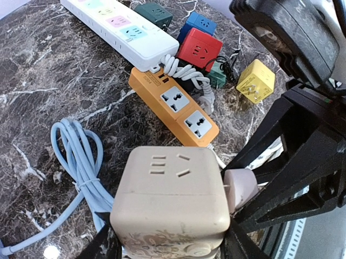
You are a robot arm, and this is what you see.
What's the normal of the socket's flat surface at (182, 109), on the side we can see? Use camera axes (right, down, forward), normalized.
x=0.32, y=-0.35, z=-0.88
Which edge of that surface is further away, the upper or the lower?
Upper.
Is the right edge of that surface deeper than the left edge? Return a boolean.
True
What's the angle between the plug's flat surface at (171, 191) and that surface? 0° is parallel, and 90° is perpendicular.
42 degrees.
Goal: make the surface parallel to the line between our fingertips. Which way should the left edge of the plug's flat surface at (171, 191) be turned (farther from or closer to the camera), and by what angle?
Turn it 1 degree farther from the camera.
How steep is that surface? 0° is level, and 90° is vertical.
41 degrees.
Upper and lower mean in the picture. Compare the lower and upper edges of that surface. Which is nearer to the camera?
Lower.
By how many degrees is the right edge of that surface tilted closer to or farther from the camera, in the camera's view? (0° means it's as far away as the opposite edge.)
0 degrees.
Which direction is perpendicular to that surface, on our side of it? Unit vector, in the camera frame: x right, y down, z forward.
x=0.00, y=-0.87, z=-0.50
